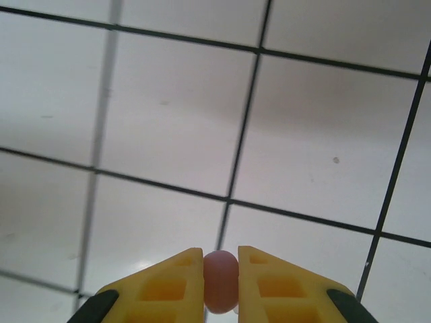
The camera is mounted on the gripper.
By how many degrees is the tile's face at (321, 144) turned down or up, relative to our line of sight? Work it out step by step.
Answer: Normal (right, down, forward): x=-0.12, y=0.11, z=-0.99
Result: Down by 3 degrees
